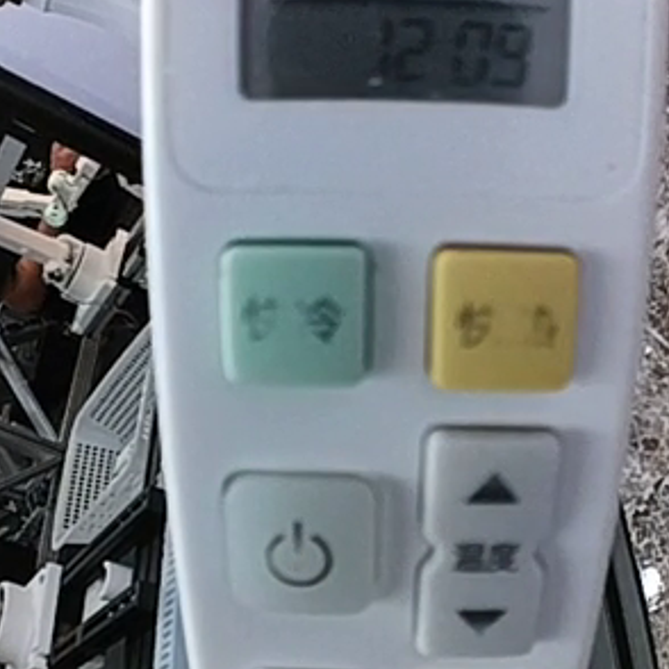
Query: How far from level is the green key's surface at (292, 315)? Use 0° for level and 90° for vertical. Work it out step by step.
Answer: Normal (right, down, forward): (-0.08, 0.25, -0.97)
Up: (-0.79, -0.41, -0.46)
Result: 66°.
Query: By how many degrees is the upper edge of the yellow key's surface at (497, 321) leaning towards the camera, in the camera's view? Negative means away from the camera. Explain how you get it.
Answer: Normal (right, down, forward): (-0.09, 0.23, -0.97)
Result: 13
